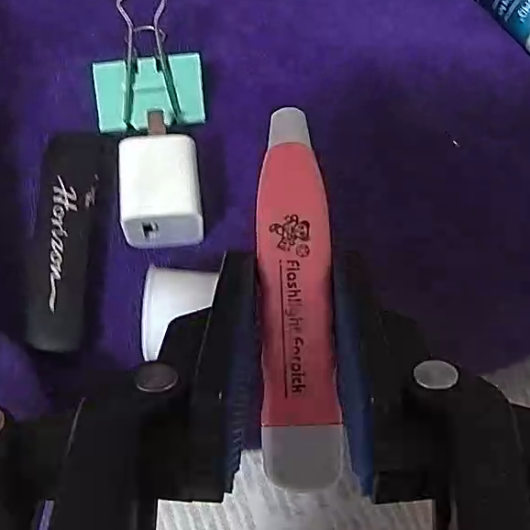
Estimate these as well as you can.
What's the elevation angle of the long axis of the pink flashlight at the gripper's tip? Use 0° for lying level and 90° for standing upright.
5°
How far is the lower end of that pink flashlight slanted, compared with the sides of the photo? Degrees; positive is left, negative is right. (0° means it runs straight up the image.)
-3
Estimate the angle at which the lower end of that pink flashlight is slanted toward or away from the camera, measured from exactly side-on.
10° toward the camera
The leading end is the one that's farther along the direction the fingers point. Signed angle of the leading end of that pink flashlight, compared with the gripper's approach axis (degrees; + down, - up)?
-48
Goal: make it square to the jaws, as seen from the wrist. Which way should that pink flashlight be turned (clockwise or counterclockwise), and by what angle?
turn it 4° clockwise
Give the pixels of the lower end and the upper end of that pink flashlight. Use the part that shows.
x=306, y=490 and x=285, y=108
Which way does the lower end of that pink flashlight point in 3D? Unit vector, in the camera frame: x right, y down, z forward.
(0.04, 0.98, -0.21)
